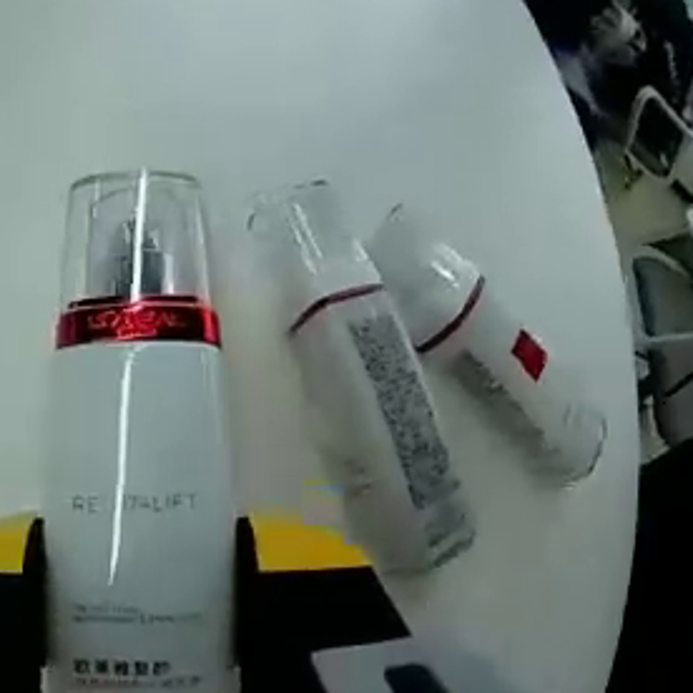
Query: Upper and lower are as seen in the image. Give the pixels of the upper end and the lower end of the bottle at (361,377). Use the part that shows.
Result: (286,185) and (416,573)
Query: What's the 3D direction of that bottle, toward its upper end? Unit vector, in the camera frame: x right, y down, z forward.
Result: x=-0.34, y=-0.92, z=0.16
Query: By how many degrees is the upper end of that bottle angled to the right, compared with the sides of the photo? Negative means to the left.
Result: -18
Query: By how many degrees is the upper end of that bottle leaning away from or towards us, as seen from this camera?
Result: Away by 7 degrees.
